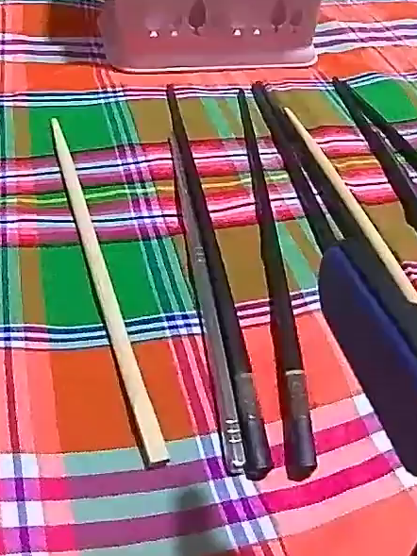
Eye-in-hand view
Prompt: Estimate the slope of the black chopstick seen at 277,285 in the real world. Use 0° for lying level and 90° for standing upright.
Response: 1 degree

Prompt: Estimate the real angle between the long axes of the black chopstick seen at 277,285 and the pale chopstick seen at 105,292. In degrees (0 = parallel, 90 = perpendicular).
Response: 19 degrees

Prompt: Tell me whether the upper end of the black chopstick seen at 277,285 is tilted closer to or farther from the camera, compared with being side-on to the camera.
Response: Farther from the camera

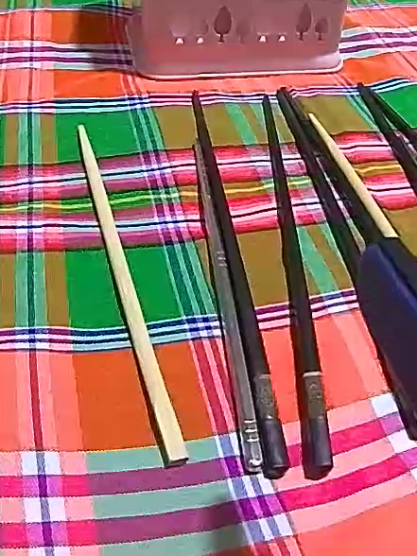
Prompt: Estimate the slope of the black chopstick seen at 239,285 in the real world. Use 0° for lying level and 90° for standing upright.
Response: 1 degree

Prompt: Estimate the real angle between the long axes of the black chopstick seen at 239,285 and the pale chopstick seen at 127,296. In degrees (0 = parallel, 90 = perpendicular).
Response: 10 degrees

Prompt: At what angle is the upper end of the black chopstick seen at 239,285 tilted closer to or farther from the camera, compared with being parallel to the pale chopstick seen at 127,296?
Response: Farther from the camera by 4 degrees

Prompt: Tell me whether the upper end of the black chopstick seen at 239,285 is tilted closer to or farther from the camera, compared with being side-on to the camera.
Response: Farther from the camera

